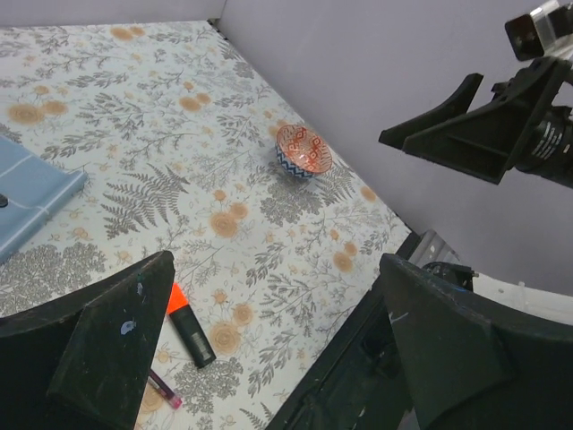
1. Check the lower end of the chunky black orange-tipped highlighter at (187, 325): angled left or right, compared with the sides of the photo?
Right.
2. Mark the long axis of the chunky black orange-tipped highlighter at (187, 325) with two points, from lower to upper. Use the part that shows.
(205, 365) and (169, 285)
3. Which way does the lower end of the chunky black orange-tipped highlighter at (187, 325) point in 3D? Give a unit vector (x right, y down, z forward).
x=0.49, y=0.83, z=-0.26
